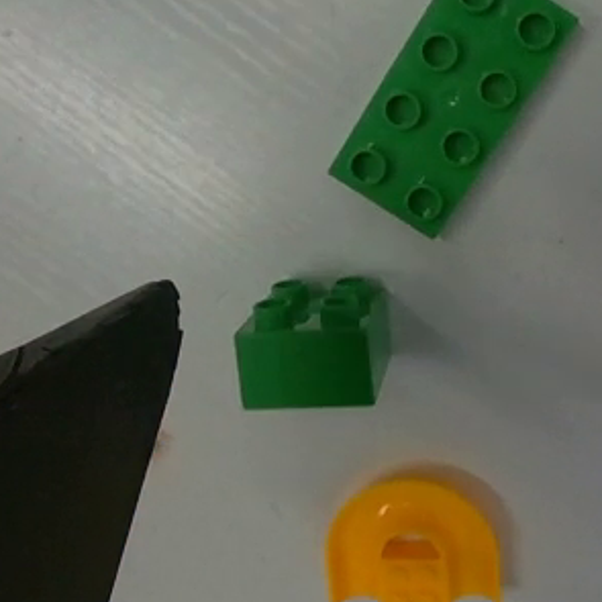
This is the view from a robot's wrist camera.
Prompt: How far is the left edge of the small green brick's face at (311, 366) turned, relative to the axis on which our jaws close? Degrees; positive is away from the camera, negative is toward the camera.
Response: 5

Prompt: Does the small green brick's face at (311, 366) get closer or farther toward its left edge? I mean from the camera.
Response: farther

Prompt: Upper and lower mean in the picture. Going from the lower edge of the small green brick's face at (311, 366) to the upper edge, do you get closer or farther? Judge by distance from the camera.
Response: closer

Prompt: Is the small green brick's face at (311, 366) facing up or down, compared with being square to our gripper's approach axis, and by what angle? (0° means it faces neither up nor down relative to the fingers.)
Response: up by 41°

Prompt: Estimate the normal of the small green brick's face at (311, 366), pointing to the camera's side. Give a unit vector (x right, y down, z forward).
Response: x=-0.24, y=0.28, z=-0.93

